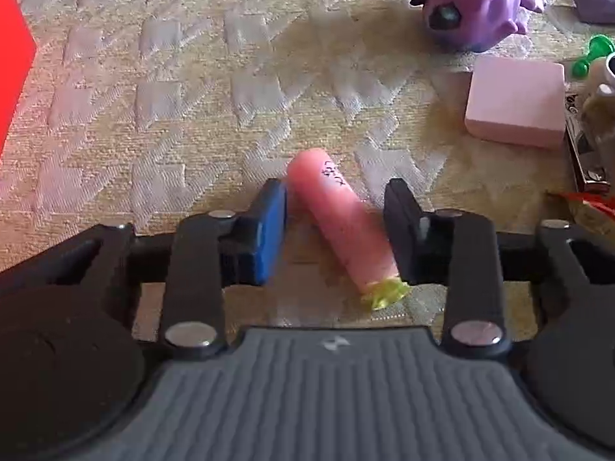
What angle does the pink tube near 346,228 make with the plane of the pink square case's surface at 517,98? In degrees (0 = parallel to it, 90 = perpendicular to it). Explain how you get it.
Ends: lower 393,302; upper 301,151
Axis, upper to lower (right, down, forward): [0.40, 0.75, -0.53]
Other normal: [-0.08, -0.48, -0.87]
Result: 4 deg
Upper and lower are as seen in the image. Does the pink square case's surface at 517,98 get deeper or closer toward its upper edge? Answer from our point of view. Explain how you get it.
Normal (right, down, forward): [-0.08, -0.48, -0.87]
Result: deeper
